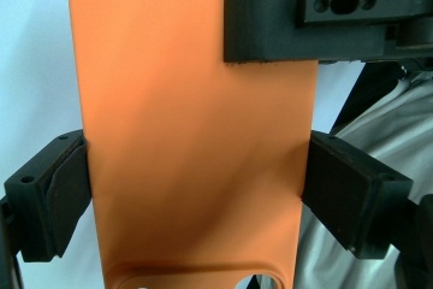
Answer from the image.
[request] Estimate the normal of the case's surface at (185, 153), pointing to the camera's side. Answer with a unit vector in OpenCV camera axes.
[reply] [0.15, 0.26, -0.95]
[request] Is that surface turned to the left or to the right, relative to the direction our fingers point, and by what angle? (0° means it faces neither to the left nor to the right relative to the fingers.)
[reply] Right by 1 deg
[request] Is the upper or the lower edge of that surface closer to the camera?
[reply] Upper
